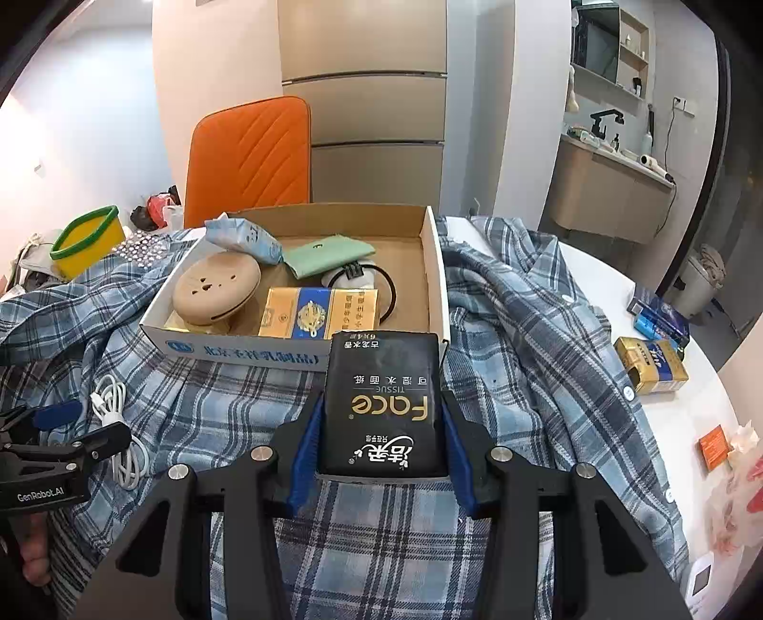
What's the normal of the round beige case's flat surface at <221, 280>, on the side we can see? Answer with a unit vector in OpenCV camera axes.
[0.06, -0.66, -0.75]
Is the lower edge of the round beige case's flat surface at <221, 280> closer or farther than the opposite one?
Closer
